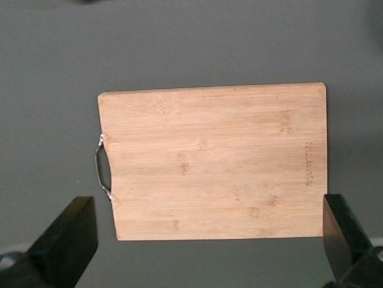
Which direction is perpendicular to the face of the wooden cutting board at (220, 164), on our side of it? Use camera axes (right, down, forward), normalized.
[-0.16, 0.36, -0.92]
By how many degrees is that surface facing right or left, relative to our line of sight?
left by 6°
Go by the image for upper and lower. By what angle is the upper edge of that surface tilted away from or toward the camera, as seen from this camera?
toward by 24°
